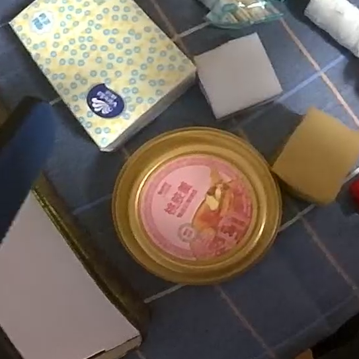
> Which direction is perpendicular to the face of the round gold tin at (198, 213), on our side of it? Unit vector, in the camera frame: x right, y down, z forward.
[-0.03, -0.02, -1.00]
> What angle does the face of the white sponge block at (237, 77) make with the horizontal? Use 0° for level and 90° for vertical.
2°
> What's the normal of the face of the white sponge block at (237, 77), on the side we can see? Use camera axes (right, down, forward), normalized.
[0.01, 0.02, -1.00]
